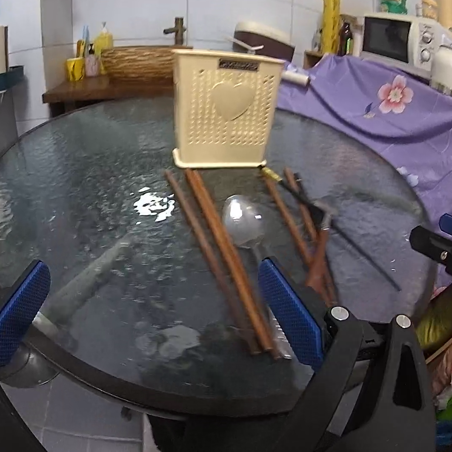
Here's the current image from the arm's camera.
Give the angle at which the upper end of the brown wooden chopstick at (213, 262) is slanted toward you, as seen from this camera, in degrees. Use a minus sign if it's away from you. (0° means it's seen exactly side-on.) -43
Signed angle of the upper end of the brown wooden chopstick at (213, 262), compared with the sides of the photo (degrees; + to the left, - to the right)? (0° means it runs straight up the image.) 26
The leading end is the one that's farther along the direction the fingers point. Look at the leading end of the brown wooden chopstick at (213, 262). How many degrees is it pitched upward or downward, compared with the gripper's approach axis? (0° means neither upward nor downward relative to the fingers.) up by 16 degrees
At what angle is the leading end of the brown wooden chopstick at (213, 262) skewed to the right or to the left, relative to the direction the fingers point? left by 11 degrees
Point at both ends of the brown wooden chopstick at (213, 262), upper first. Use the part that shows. (167, 169) and (256, 354)
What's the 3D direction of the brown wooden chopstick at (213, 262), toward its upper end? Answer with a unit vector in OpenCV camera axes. x=-0.40, y=-0.63, z=0.66
